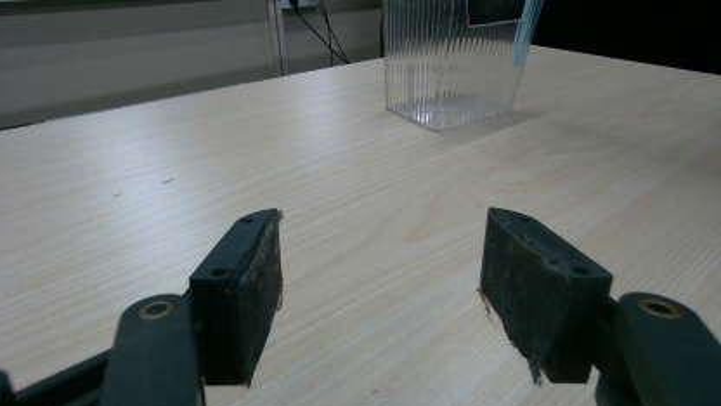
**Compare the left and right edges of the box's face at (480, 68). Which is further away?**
right

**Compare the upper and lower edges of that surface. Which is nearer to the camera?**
upper

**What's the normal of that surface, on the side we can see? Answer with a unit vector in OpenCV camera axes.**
[0.52, 0.50, -0.69]

